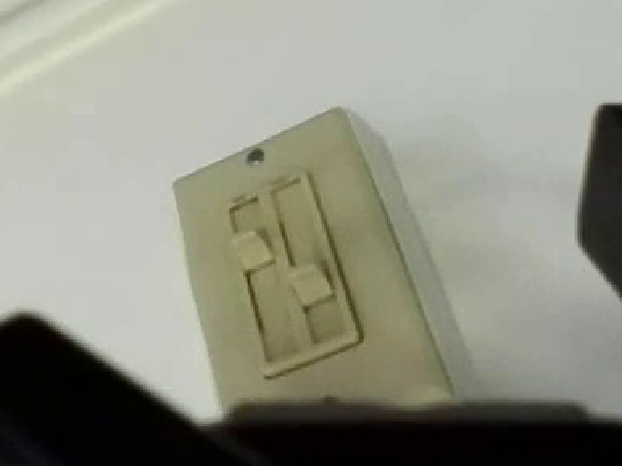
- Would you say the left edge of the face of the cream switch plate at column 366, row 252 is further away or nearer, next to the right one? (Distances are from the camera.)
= further away
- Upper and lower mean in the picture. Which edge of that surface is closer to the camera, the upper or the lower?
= lower
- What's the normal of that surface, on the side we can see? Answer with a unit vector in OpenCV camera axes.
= (-0.35, -0.48, -0.81)
